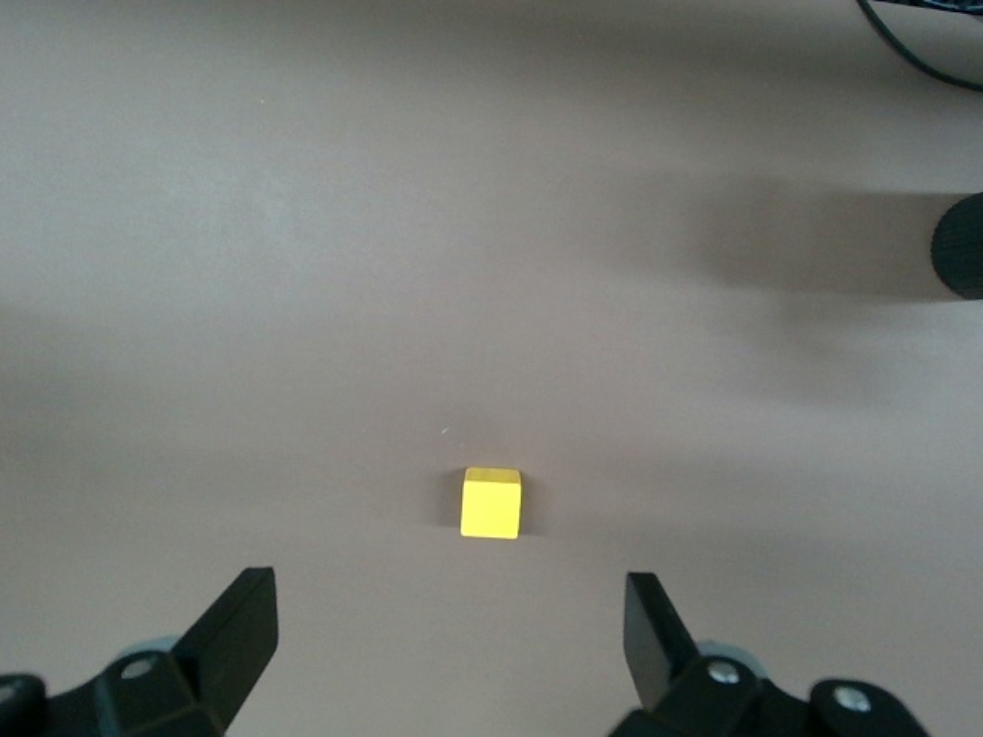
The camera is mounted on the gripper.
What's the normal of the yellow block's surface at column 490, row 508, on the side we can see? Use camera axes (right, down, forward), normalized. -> x=-0.02, y=0.07, z=-1.00
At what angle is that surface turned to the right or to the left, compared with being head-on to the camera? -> 1° to the left
